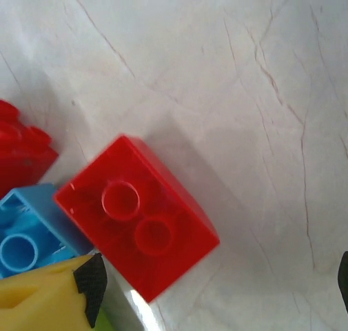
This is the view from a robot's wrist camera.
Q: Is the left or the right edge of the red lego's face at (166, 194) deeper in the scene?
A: The left edge.
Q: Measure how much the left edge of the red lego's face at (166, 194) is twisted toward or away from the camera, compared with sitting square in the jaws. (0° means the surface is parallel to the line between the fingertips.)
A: Toward the camera by 1°.
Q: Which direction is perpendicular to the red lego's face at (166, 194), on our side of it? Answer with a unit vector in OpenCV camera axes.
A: [-0.16, 0.12, -0.98]
